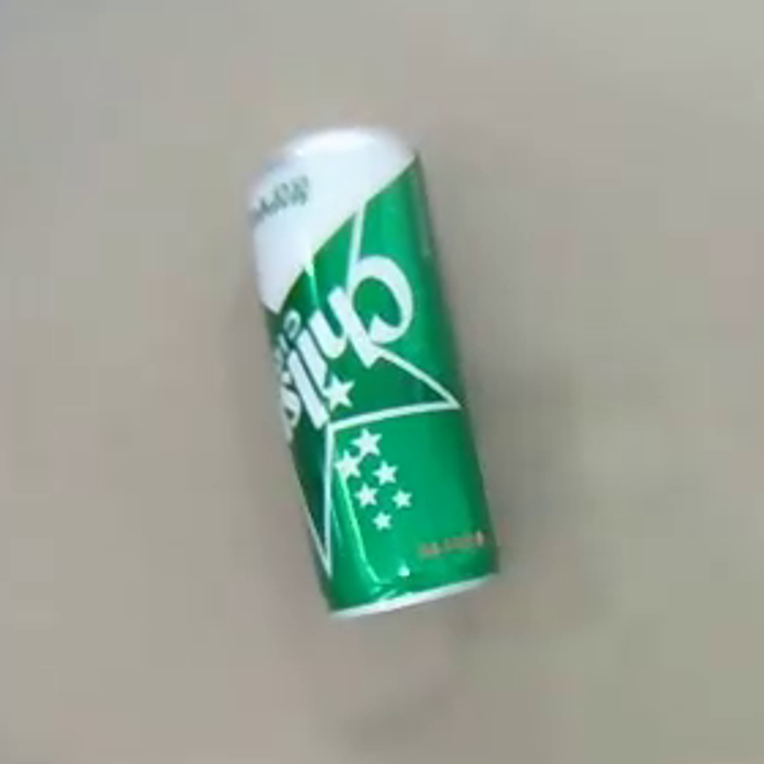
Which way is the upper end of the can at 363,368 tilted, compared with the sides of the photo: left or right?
Left
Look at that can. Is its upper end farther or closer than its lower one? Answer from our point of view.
Farther
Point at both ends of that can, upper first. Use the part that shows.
320,132 and 417,603
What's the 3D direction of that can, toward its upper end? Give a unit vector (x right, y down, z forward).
x=-0.22, y=-0.97, z=0.15
